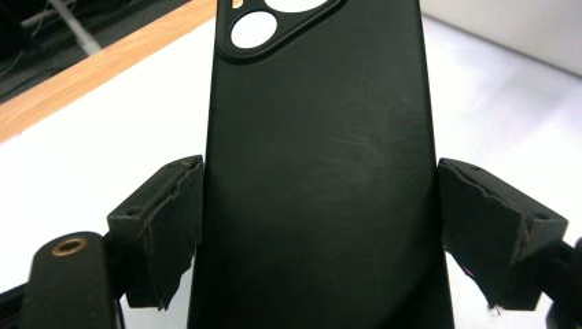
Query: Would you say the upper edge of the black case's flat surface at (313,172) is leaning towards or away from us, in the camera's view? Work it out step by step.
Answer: Normal (right, down, forward): [-0.03, -0.29, -0.96]
Result: away
